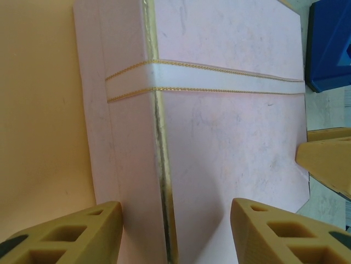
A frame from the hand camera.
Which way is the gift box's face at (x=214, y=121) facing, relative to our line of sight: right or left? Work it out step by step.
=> Normal (right, down, forward): x=0.67, y=0.00, z=-0.74
Result: Right.
